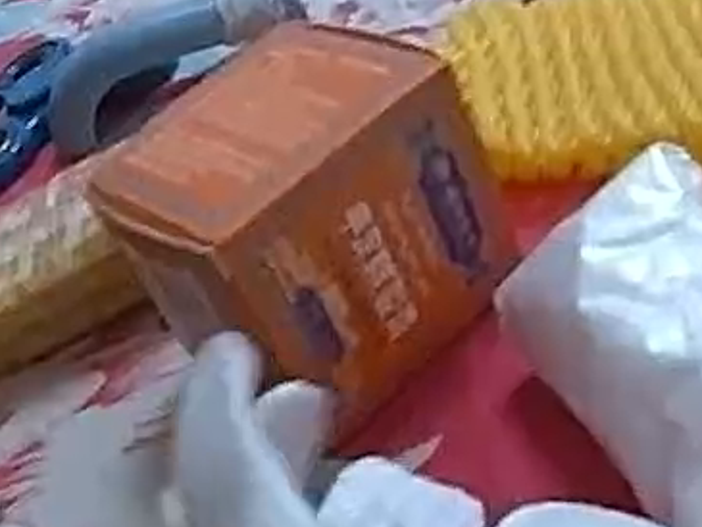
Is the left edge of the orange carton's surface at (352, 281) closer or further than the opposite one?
closer
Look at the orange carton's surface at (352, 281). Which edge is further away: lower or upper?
lower
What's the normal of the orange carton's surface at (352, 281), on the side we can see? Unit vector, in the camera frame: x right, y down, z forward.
[0.59, 0.25, -0.77]
